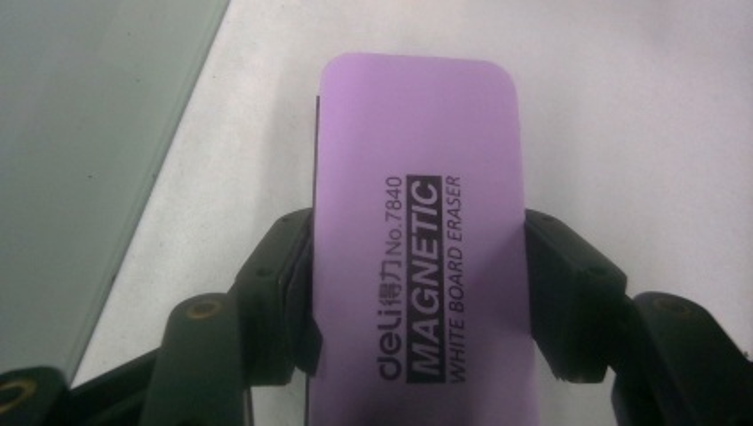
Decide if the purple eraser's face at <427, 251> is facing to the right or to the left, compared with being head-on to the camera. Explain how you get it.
Normal (right, down, forward): (0.11, -0.18, -0.98)
Result: Right
